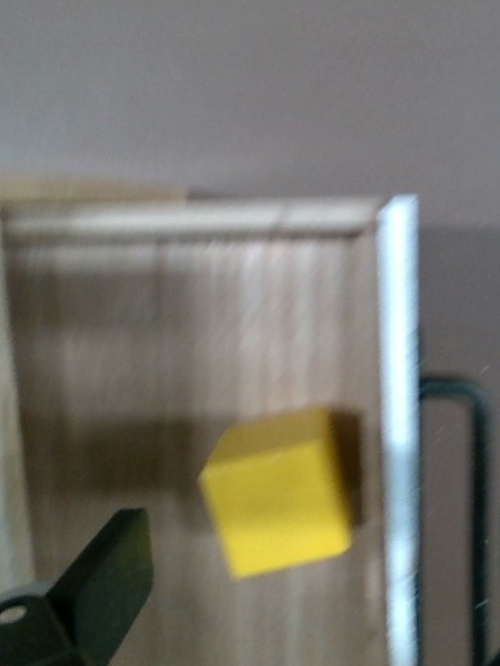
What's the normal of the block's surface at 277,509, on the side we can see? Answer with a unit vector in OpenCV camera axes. x=-0.21, y=0.20, z=-0.96
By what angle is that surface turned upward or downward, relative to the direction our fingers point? down by 2 deg
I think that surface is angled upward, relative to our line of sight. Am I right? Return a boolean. false
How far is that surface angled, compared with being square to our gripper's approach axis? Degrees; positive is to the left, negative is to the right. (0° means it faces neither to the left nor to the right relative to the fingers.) 2
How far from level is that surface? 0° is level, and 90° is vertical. 2 deg
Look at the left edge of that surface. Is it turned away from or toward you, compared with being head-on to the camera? away
